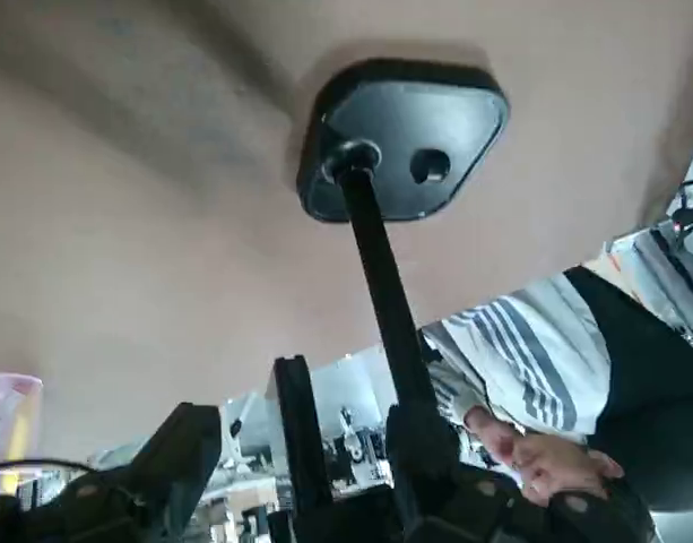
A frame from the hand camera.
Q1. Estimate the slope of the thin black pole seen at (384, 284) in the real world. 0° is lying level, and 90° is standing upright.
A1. 87 degrees

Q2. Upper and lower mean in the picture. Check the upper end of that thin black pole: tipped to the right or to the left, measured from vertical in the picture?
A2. to the left

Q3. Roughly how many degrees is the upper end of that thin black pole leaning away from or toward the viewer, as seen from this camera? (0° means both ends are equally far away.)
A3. away from the viewer by 28 degrees

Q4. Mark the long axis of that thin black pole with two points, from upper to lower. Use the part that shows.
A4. (351, 167) and (418, 404)

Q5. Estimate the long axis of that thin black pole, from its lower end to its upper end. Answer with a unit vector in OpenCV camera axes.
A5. (-0.20, -0.86, 0.48)

